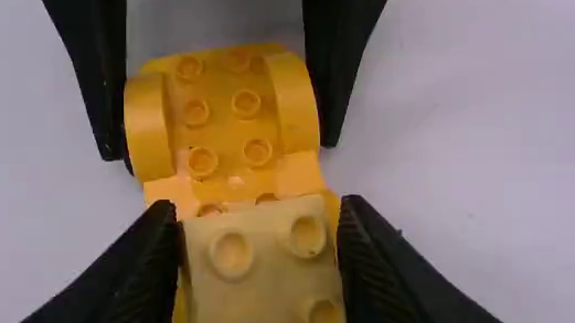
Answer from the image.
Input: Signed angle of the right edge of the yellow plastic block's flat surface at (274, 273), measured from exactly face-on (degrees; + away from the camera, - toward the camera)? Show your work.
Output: Normal (right, down, forward): x=0.23, y=-0.12, z=-0.97
Result: 12
